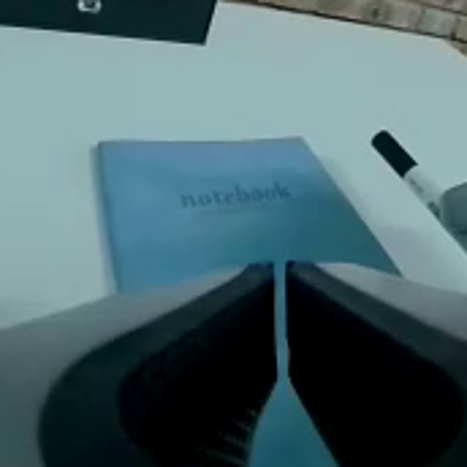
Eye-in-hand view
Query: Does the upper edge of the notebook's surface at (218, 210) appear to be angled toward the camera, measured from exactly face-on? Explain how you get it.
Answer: Normal (right, down, forward): (0.26, -0.61, -0.75)
Result: No
